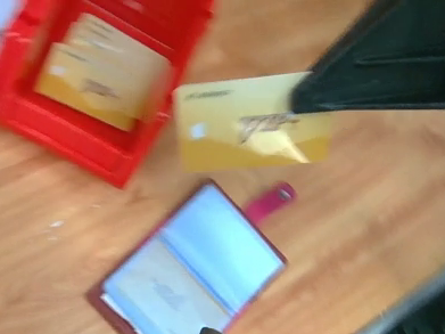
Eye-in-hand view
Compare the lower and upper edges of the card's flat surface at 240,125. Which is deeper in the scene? Lower
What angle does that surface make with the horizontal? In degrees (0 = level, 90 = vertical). 46 degrees
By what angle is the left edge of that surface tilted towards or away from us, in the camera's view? 7 degrees towards
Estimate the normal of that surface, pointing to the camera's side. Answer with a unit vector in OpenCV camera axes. x=0.09, y=0.25, z=-0.96
